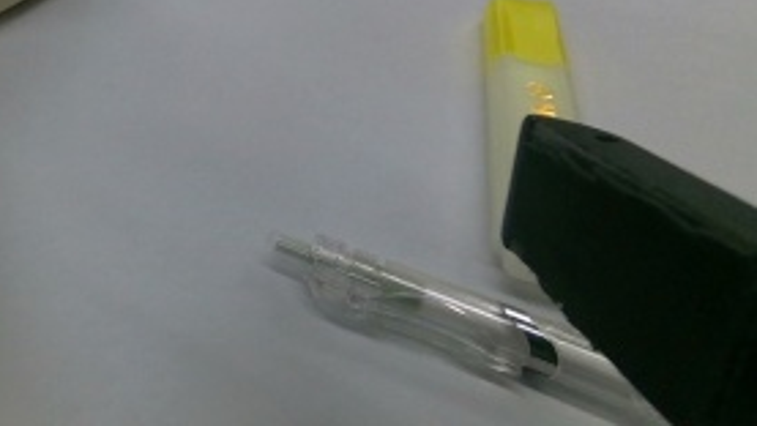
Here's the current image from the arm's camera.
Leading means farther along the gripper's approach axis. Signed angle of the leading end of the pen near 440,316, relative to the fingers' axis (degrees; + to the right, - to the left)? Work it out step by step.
Ends: left 271,250; right 666,404
Axis, right to left (right, down, forward): [-0.95, -0.31, 0.07]
Fingers: [-0.30, -0.47, 0.83]
Result: -61
